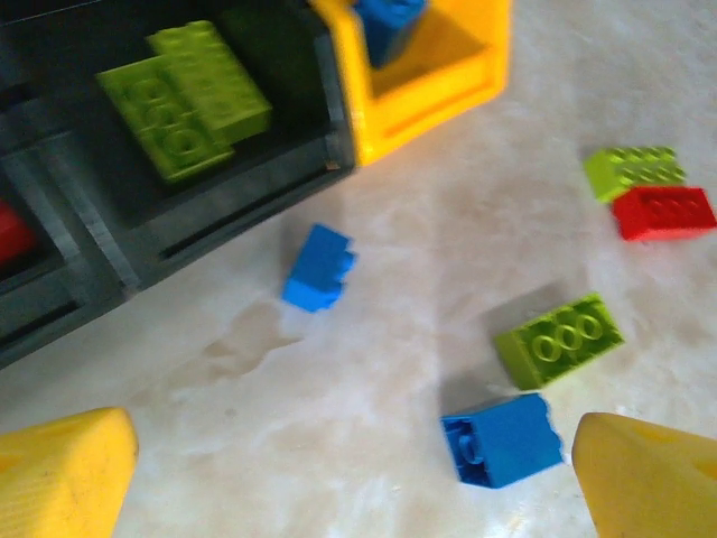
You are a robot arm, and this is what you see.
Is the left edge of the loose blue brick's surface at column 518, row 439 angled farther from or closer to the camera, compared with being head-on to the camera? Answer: Closer.
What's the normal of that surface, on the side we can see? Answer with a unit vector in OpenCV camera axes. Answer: x=0.26, y=-0.35, z=-0.90
